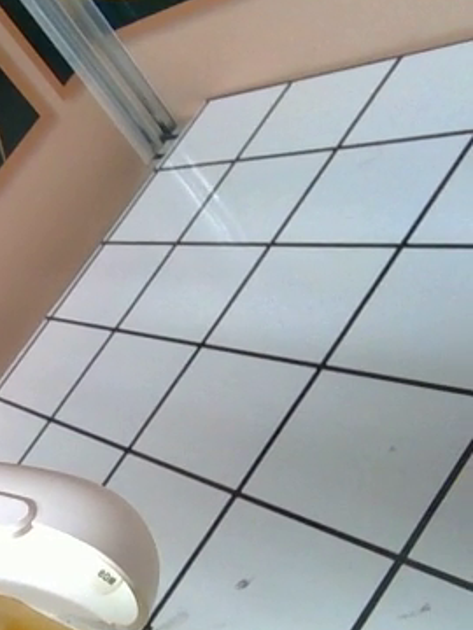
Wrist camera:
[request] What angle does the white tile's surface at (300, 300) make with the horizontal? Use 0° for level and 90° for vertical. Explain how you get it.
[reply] Normal (right, down, forward): x=-0.46, y=-0.63, z=-0.63
Up: x=-0.46, y=-0.63, z=-0.63
Result: 0°.
